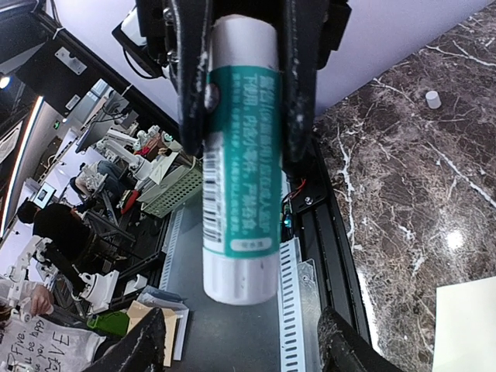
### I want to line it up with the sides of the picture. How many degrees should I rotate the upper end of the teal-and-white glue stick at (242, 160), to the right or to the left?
turn it left by 1 degree

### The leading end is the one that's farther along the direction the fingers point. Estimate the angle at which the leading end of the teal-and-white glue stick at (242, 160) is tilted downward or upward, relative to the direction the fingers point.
up by 72 degrees

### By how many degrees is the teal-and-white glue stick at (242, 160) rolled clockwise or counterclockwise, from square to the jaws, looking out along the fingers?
CW by 2 degrees

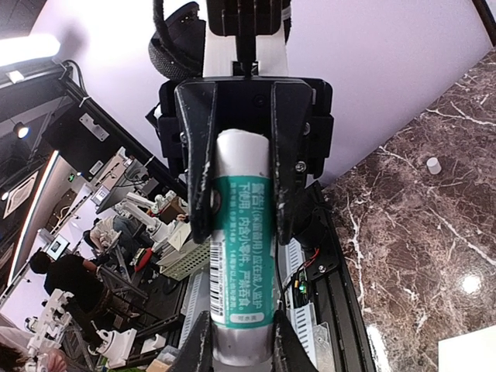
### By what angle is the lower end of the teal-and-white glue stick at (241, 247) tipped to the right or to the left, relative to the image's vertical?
0 degrees

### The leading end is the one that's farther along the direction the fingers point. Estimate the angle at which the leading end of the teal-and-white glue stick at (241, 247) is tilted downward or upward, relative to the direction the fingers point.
up by 57 degrees

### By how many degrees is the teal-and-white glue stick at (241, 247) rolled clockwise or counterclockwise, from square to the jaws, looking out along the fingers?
0 degrees

